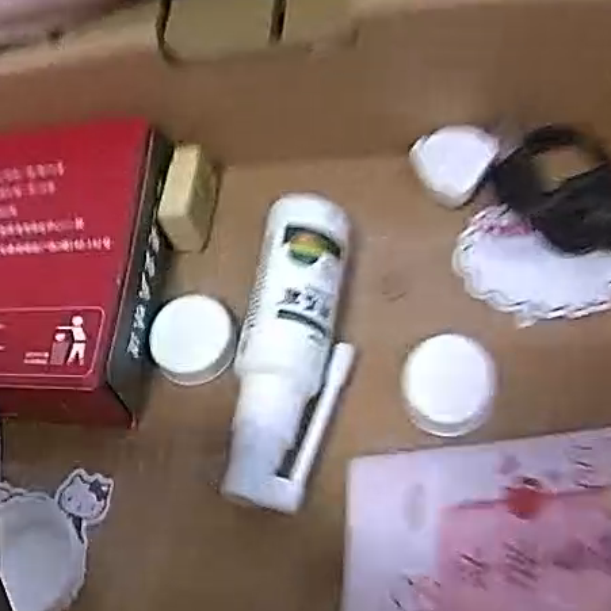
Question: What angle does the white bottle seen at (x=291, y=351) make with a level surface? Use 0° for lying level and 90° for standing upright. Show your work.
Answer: Ends: upper (x=308, y=193); lower (x=263, y=508)
Axis, lower to upper (right, down, forward): [0.13, -0.95, 0.30]
Up: [-0.16, -0.50, -0.85]
Result: 12°

